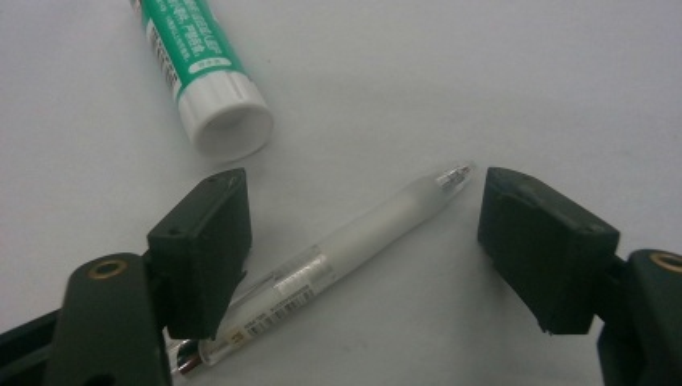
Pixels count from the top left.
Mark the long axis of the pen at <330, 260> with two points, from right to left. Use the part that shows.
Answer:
<472, 162> and <169, 371>
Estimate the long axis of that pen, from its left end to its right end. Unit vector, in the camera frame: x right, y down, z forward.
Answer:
x=0.82, y=-0.53, z=0.20
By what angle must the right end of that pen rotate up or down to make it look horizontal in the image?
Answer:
Turn it down by 35°
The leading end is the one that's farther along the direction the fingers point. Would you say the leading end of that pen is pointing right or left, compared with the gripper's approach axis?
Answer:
Right
